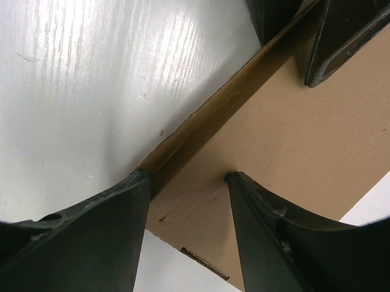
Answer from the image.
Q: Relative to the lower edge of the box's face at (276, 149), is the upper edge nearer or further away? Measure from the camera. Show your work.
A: Normal (right, down, forward): x=0.22, y=0.27, z=-0.94
Result: Nearer.
